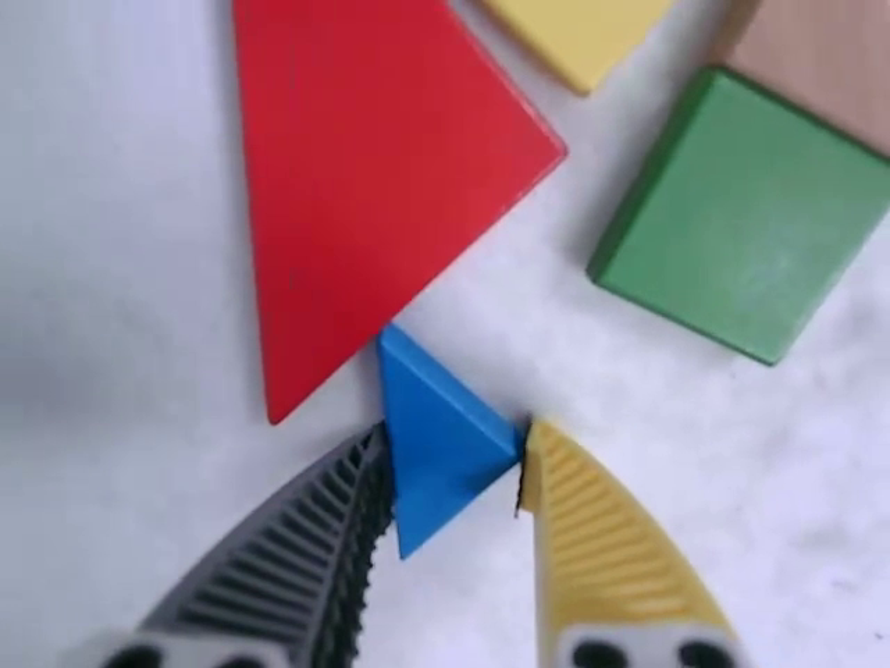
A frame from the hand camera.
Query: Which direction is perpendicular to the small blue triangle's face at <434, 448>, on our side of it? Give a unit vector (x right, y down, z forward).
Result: (-0.10, 0.40, -0.91)
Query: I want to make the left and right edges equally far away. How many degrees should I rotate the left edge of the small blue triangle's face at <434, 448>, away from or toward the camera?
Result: Turn it toward the camera by 8 degrees
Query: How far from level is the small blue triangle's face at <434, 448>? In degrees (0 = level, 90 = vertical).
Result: 6 degrees
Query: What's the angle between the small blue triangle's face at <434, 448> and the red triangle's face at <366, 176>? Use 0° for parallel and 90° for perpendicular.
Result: 4 degrees
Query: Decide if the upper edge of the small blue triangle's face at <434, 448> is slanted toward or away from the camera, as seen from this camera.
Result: Toward the camera
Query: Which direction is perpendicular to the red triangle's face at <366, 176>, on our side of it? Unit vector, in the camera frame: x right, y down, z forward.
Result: (-0.06, 0.34, -0.94)
